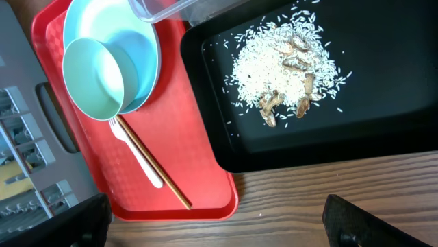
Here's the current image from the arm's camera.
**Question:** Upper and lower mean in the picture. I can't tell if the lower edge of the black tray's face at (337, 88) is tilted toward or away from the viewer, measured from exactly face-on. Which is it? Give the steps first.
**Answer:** Normal (right, down, forward): (-0.35, 0.29, -0.89)
Result: away

